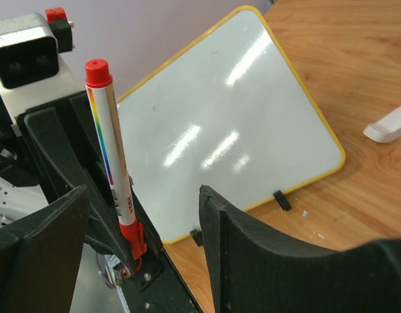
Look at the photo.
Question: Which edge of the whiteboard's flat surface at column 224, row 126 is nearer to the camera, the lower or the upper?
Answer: the upper edge

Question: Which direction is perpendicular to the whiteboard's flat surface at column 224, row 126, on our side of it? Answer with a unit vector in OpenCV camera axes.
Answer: (-0.19, 0.25, -0.95)

